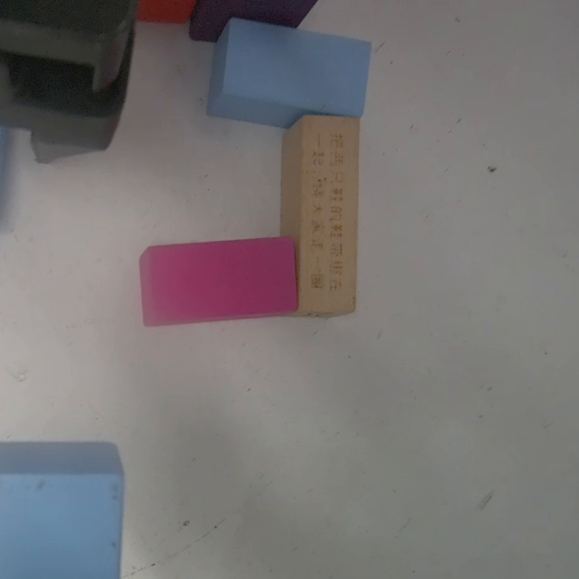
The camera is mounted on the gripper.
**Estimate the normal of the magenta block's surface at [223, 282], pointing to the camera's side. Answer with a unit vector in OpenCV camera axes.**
[0.60, -0.14, -0.79]

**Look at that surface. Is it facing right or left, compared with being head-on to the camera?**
Right.

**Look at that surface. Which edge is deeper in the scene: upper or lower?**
The upper edge.

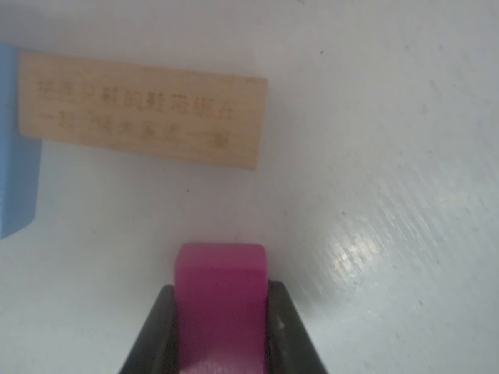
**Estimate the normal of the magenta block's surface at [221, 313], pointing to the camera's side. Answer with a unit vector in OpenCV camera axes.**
[0.13, 0.22, -0.97]

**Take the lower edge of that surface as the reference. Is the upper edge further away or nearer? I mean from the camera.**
Nearer.

